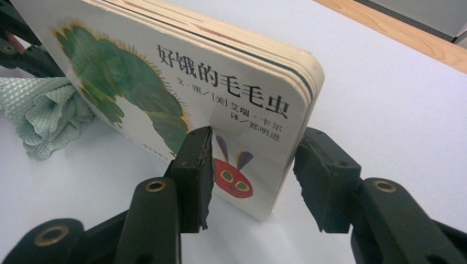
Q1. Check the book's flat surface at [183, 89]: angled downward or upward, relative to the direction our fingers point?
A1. Down

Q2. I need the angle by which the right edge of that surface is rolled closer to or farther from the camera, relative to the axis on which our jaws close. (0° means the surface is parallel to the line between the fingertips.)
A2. Closer by 33 degrees

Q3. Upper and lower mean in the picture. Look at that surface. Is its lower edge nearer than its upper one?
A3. No

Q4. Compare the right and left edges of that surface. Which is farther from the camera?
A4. Left

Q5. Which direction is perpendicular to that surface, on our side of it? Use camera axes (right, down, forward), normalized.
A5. (-0.54, 0.65, -0.54)

